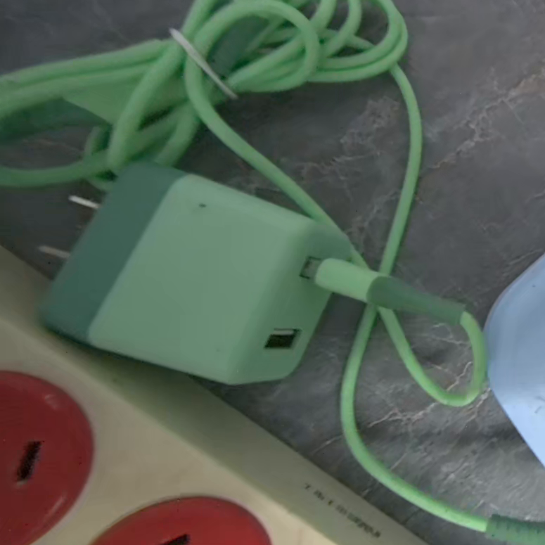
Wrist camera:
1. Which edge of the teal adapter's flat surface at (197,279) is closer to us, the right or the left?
The right edge.
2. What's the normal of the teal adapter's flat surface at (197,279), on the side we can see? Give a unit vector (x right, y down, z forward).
(-0.45, -0.09, -0.89)
